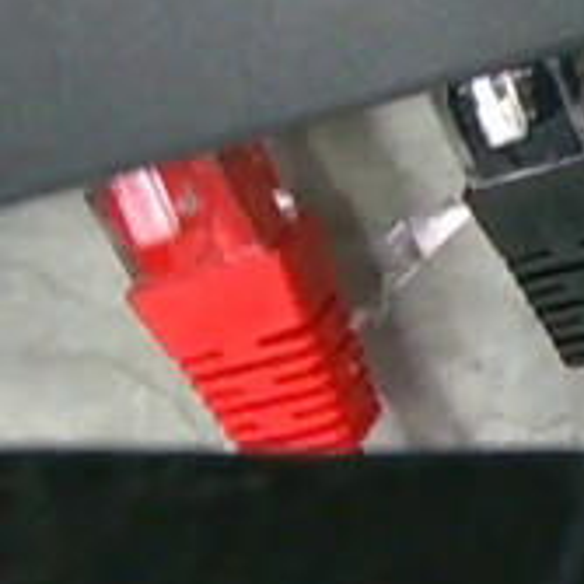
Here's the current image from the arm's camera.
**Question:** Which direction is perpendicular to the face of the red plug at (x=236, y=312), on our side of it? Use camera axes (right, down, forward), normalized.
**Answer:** [-0.23, 0.47, -0.85]

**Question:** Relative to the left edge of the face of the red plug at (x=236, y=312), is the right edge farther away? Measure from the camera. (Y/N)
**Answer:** N

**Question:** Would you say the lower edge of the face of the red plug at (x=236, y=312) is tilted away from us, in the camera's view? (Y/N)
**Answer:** Y

